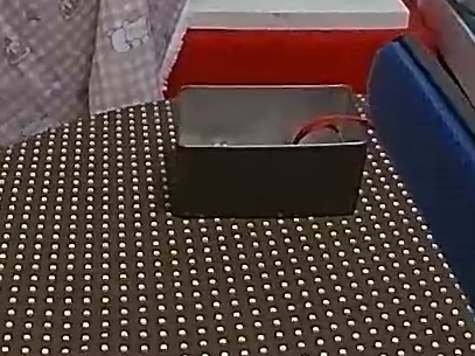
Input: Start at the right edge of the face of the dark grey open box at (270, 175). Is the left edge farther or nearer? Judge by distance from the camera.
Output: Nearer
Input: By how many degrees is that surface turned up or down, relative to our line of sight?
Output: Down by 34°
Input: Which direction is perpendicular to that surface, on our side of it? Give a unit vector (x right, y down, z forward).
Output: x=0.08, y=0.56, z=-0.83
